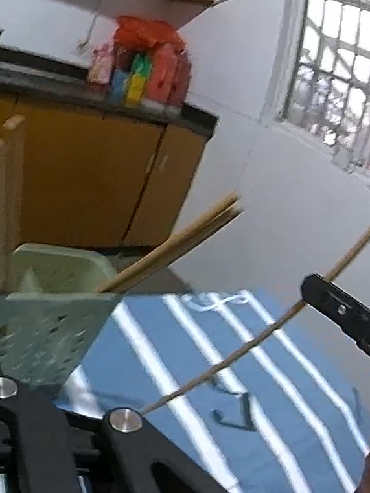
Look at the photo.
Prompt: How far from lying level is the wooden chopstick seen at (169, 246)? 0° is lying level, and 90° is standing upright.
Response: 62°

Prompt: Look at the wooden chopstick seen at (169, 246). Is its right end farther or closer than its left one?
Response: closer

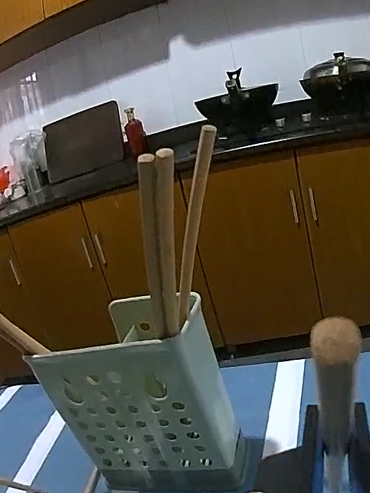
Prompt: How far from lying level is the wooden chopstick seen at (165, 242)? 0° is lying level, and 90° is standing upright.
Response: 62°

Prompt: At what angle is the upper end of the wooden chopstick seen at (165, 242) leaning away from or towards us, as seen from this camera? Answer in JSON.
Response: {"direction": "towards", "degrees": 43}

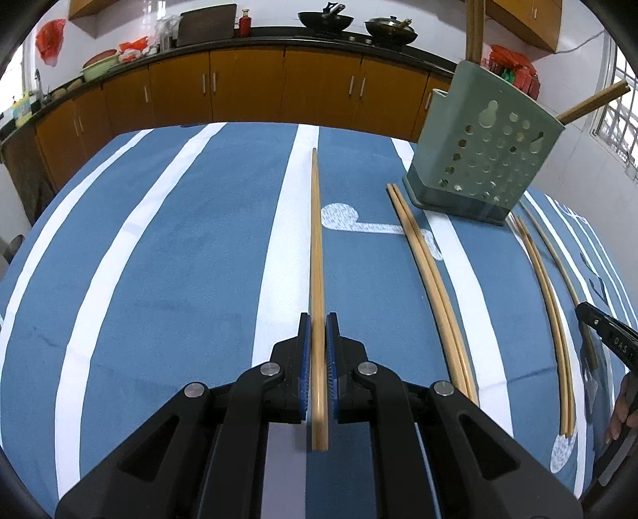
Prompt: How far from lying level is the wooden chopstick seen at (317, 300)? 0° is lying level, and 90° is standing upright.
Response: 3°

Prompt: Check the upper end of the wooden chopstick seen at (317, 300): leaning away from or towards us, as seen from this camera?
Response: away

